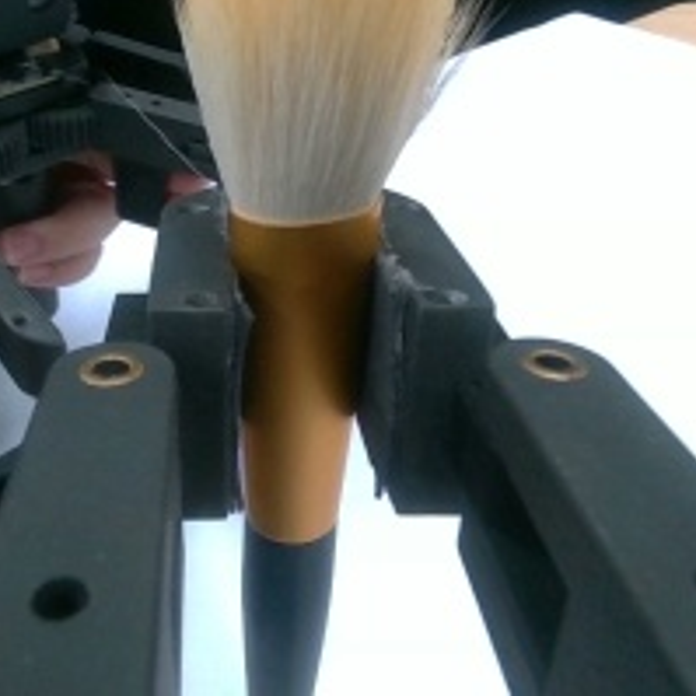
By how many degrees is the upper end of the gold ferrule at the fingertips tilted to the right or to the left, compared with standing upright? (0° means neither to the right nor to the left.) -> 15 degrees to the right.
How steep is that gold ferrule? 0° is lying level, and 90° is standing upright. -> 74 degrees.
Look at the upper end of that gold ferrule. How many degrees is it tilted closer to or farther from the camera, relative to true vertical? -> 7 degrees farther from the camera.
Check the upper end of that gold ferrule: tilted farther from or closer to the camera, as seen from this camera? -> Closer to the camera.
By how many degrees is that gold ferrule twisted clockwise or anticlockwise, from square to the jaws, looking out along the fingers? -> 0 degrees.
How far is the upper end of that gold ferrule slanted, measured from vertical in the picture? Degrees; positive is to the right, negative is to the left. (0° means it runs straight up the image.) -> 3
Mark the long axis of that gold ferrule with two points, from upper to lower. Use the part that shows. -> 309,202 and 291,541
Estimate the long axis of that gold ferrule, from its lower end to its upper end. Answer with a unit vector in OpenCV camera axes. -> [0.08, -0.84, -0.53]
